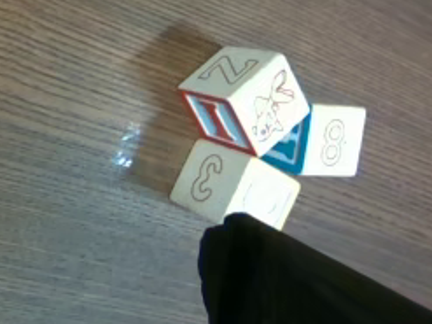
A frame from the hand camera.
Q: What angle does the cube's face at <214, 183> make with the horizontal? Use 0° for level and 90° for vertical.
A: 87 deg
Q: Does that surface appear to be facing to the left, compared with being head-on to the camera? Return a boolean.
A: true
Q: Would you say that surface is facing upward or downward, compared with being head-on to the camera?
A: up
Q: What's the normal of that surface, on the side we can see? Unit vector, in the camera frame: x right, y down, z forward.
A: (-0.59, -0.31, -0.75)
